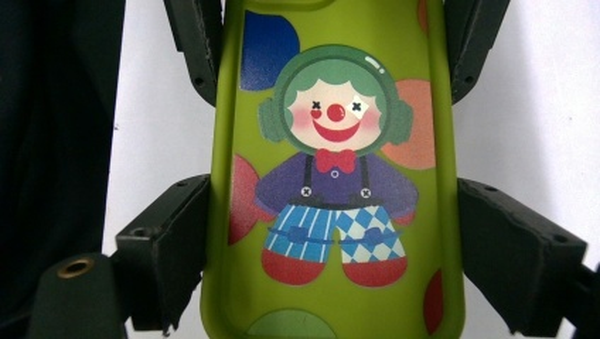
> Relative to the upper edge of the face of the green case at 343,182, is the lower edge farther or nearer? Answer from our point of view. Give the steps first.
Normal (right, down, forward): (0.00, -0.20, -0.98)
Result: nearer
